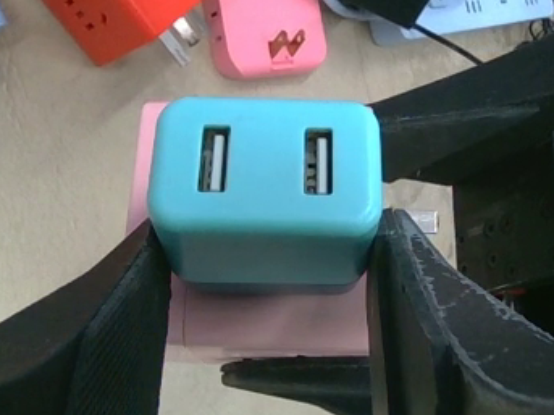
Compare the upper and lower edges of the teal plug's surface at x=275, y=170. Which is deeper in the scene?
the upper edge
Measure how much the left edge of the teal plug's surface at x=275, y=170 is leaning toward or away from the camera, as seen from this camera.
away from the camera by 3 deg
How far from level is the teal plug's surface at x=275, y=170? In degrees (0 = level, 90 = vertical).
41 deg
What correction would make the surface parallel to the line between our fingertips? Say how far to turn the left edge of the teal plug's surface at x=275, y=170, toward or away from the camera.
turn it toward the camera by 1 deg
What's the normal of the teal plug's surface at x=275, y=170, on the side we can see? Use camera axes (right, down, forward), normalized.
x=-0.06, y=-0.28, z=-0.96
